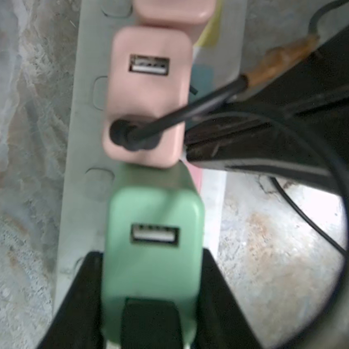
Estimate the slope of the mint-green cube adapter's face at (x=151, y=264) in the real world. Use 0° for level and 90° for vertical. 5°
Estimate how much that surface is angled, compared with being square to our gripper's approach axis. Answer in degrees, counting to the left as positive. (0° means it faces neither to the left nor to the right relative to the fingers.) 0
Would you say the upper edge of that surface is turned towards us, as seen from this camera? yes
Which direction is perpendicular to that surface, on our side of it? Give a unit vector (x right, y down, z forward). [0.09, 0.28, -0.96]
